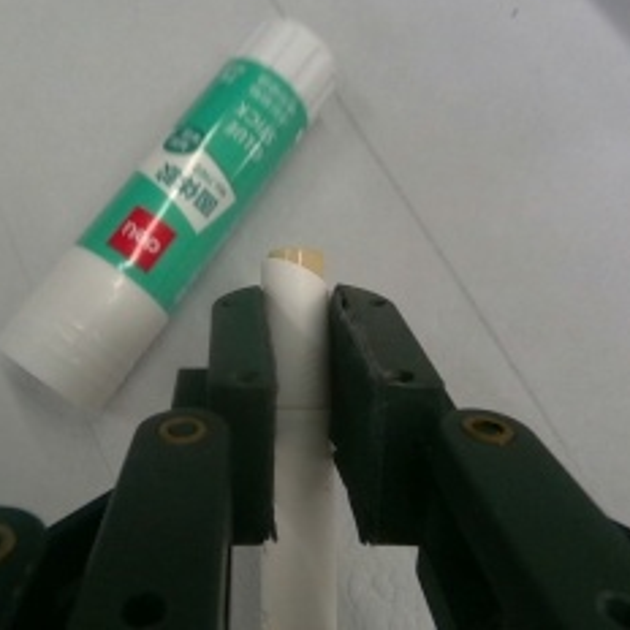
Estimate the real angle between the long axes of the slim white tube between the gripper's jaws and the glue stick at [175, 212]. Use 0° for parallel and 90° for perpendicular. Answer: 34°
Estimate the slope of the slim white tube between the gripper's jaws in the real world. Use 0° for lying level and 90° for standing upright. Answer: 5°
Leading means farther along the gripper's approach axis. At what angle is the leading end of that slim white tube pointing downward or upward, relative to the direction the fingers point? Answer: 60° up
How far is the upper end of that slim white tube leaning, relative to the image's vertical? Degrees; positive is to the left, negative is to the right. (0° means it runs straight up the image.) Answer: 3
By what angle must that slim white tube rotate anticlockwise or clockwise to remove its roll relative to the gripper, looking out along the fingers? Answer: turn it 2° clockwise
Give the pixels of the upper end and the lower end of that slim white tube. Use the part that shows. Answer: [293, 248] and [310, 629]
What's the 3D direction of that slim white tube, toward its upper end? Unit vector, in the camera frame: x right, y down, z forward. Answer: (-0.05, -0.98, 0.18)
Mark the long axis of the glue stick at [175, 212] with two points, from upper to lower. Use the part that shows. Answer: [310, 30] and [44, 389]
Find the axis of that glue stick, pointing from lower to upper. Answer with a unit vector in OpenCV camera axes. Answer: (0.50, -0.81, 0.29)
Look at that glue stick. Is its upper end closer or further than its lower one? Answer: further
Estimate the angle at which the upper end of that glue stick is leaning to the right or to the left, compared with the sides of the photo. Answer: 36° right
